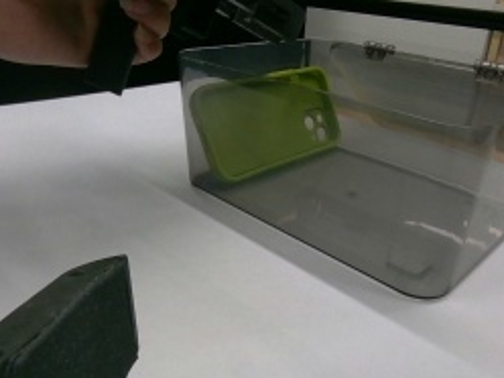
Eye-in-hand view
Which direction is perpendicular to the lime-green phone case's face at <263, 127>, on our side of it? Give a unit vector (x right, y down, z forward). [-0.73, 0.30, -0.61]
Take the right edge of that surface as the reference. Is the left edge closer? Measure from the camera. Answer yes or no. no
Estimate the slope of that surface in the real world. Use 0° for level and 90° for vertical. 89 degrees
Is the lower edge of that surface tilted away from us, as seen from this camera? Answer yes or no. yes
